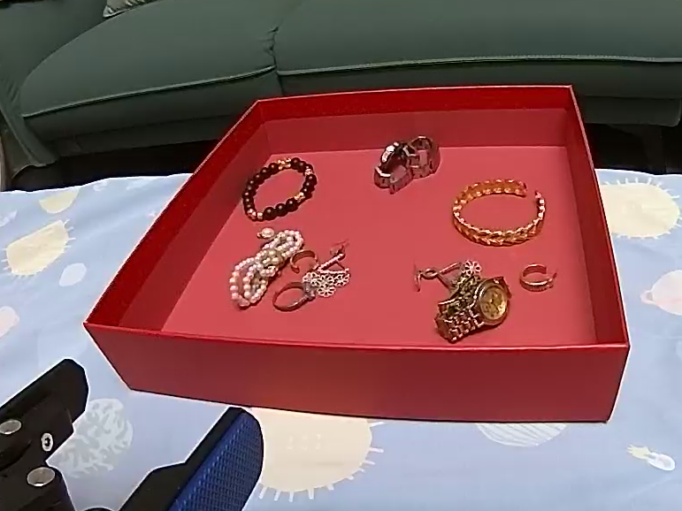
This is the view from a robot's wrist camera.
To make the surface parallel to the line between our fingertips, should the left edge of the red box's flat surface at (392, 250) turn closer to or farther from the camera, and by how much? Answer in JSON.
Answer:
{"turn": "closer", "degrees": 3}
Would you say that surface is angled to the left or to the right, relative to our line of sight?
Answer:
left
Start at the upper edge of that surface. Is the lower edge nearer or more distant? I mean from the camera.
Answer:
nearer
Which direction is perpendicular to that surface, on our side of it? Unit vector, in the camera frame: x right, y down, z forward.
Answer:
[-0.20, -0.75, -0.63]
